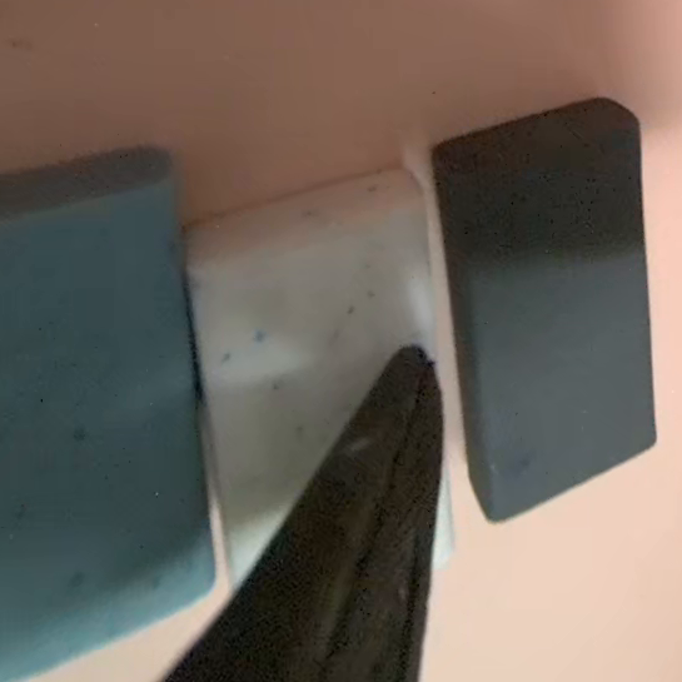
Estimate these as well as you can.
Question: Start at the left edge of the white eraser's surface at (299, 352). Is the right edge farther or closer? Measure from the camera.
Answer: Farther.

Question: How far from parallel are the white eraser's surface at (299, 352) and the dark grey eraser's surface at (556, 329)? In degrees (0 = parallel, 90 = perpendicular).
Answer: 1 degree.

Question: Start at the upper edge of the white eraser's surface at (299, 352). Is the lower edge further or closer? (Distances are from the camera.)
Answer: Further.

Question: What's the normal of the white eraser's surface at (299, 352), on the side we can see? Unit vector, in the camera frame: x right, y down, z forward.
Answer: (0.25, 0.52, -0.82)

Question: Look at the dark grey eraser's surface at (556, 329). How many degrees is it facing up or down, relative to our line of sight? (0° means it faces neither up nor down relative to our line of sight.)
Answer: Down by 35 degrees.

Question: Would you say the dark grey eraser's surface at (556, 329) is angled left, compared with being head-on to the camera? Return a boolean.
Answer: False

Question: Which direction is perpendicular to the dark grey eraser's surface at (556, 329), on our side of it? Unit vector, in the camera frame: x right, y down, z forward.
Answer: (0.23, 0.54, -0.81)

